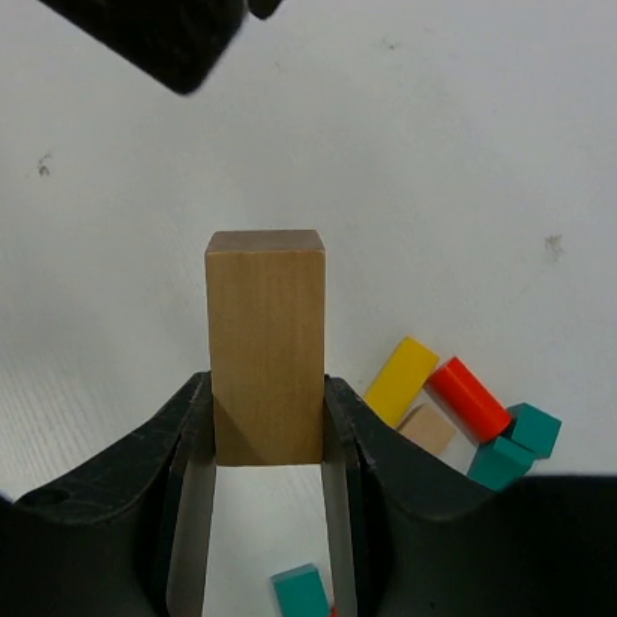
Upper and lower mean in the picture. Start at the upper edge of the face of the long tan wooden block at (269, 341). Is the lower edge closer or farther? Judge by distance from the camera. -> Farther.
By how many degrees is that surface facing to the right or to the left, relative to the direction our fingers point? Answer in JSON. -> {"direction": "right", "degrees": 1}
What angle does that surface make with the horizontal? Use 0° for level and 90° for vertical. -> 33 degrees.
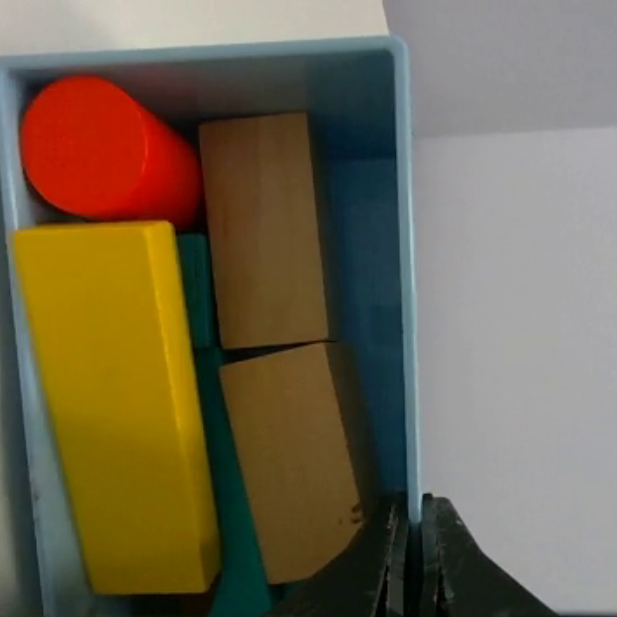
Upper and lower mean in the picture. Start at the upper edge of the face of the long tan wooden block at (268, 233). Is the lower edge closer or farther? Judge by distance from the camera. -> Closer.
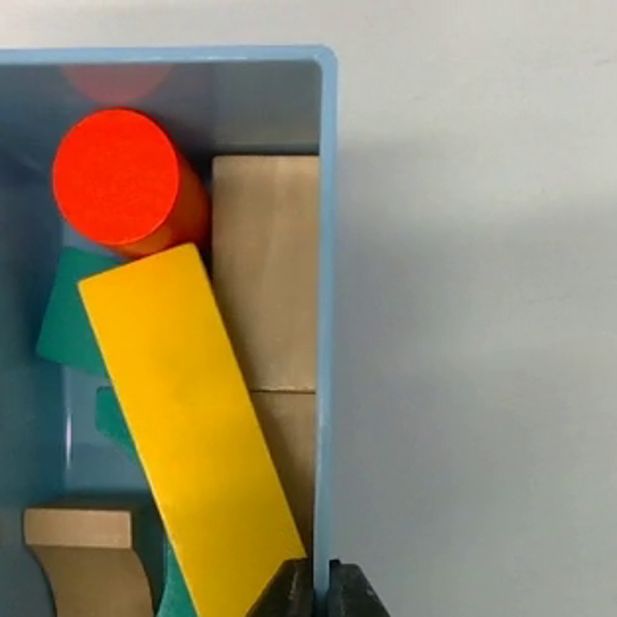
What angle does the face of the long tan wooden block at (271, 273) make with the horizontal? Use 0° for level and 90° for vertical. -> 17 degrees.
